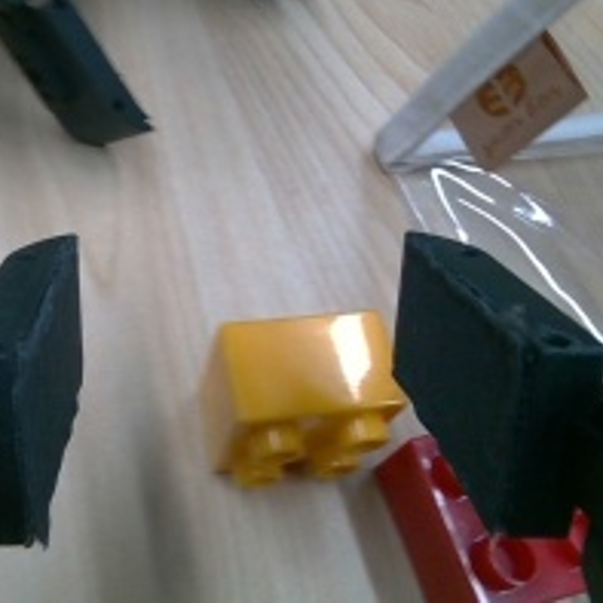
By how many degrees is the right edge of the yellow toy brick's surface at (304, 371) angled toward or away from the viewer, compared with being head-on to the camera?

14° away

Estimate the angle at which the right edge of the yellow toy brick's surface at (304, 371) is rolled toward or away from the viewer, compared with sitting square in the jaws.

3° away

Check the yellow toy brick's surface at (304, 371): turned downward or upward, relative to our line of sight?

Up

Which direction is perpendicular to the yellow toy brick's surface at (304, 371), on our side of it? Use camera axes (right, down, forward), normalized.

[0.21, -0.51, -0.83]

